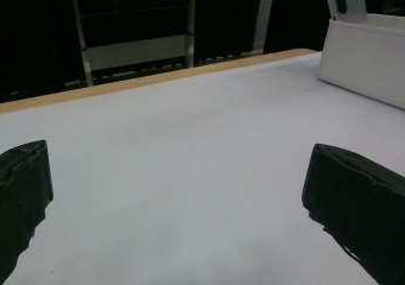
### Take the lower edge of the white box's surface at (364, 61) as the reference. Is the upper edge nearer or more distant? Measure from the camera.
Nearer

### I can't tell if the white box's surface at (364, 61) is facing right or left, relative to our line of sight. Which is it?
Left

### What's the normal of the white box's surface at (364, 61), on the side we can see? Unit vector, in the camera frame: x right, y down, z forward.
[-0.84, 0.30, -0.45]

